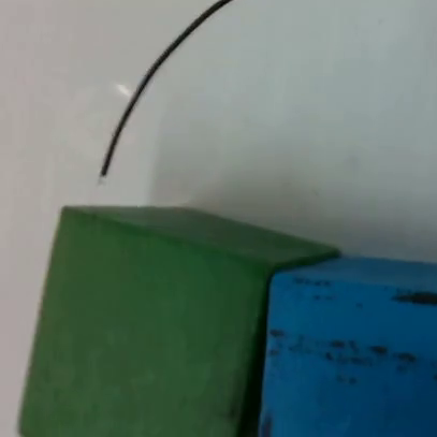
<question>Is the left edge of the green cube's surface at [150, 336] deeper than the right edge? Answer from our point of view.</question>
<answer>Yep.</answer>
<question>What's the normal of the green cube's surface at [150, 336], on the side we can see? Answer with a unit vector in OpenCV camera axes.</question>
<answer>(-0.47, -0.05, -0.88)</answer>
